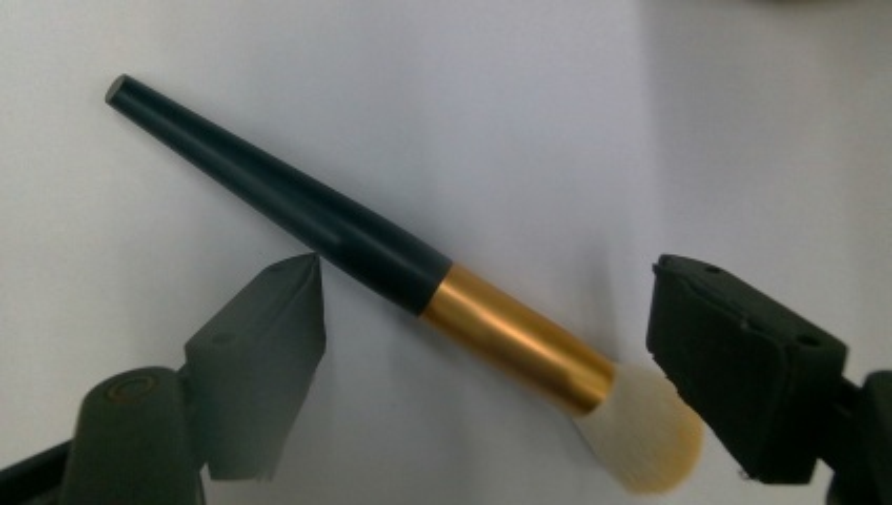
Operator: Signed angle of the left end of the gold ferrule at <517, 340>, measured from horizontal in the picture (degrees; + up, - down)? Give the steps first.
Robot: Ends: left <438, 287>; right <604, 397>
Result: 33
